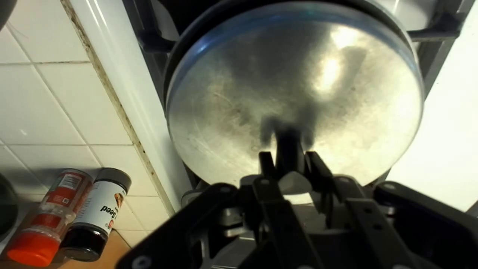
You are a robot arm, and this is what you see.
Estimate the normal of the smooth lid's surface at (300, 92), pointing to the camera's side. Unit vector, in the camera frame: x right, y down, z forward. (-0.10, 0.68, -0.73)
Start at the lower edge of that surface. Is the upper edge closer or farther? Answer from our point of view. Closer
